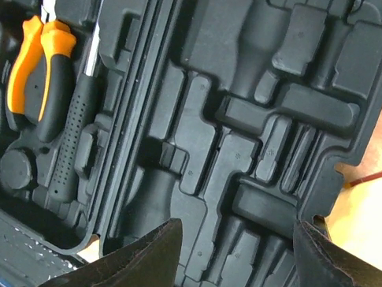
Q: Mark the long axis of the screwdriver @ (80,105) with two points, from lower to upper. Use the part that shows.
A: (57,202) and (106,2)
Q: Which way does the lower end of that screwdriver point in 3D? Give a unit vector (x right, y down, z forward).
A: (-0.31, 0.94, 0.12)
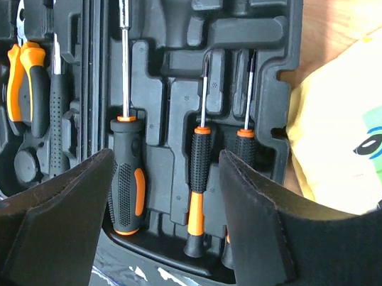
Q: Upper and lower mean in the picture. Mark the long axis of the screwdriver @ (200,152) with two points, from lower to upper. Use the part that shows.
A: (193,257) and (207,54)
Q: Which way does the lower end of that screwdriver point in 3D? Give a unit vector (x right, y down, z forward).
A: (-0.06, 0.98, 0.19)
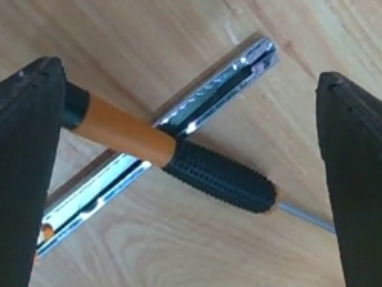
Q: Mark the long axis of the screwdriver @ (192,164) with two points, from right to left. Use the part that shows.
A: (334,229) and (57,102)
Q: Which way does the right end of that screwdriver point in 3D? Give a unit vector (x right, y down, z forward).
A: (0.74, 0.35, 0.58)
